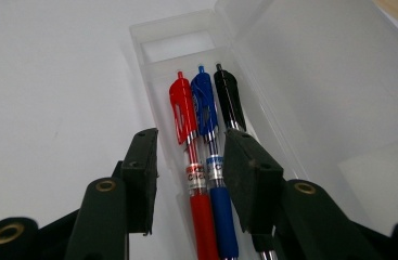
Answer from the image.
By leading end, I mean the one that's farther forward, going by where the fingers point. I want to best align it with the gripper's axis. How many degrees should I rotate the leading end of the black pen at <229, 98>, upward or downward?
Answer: Turn it 49° down
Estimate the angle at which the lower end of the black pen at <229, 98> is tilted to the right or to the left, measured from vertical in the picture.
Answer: 14° right
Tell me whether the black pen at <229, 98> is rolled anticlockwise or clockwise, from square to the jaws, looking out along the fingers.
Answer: Anticlockwise
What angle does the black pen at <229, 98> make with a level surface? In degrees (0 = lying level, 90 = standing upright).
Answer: 1°
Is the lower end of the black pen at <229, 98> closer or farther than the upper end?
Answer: Closer
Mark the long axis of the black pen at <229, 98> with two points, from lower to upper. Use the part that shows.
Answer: <237, 132> and <220, 63>
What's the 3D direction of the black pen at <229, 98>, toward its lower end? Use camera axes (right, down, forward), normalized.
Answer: [0.16, 0.92, -0.37]
